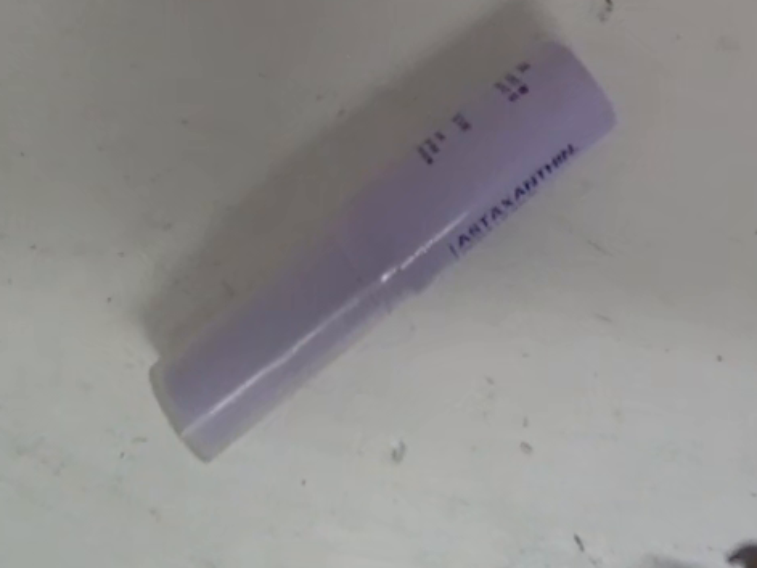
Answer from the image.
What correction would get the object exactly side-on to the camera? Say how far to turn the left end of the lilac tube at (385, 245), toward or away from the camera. Turn it toward the camera by 3 deg.
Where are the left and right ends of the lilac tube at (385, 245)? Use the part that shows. (174, 429) and (585, 70)
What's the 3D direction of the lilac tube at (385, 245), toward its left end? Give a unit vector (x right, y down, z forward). [-0.78, 0.62, 0.08]
